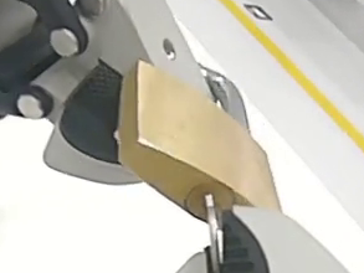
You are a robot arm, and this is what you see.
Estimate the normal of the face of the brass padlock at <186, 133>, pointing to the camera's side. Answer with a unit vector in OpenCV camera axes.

[0.54, -0.57, -0.62]

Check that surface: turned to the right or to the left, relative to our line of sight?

right

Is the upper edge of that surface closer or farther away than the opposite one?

farther away

